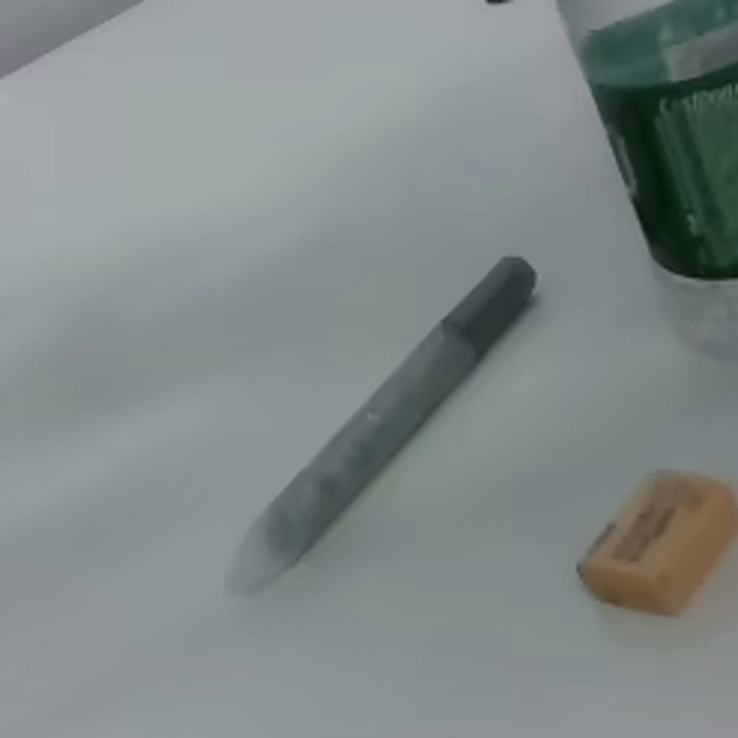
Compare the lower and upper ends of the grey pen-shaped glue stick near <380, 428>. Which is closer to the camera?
Lower.
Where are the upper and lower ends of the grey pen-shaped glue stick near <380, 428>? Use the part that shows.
<532, 266> and <229, 591>
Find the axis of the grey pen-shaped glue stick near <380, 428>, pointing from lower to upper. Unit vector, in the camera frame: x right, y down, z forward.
(0.60, -0.63, 0.49)
